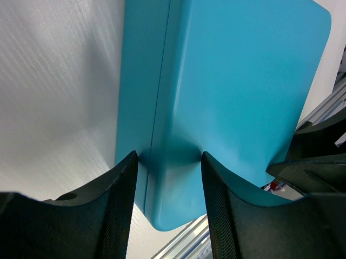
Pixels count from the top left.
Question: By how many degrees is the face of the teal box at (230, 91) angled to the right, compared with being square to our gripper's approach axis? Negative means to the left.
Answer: 37

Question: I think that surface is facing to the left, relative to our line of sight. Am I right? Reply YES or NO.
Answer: NO

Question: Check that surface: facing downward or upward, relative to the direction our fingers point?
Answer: Up.

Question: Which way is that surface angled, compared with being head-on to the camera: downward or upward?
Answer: Down.

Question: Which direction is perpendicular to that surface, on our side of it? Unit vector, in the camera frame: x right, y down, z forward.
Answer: (0.57, 0.36, -0.74)

